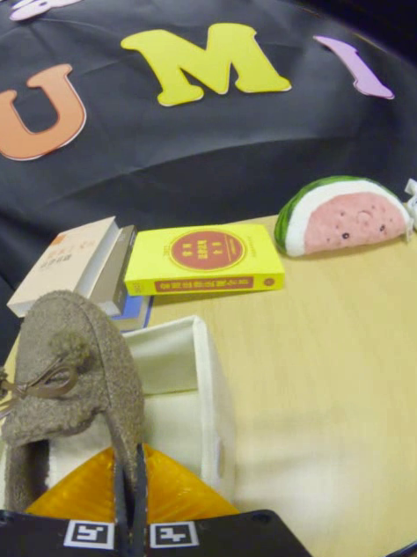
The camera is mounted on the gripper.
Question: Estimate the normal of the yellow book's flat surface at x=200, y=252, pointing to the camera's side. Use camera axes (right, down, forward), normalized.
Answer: (-0.03, -0.75, -0.66)

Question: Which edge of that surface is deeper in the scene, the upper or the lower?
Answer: Upper

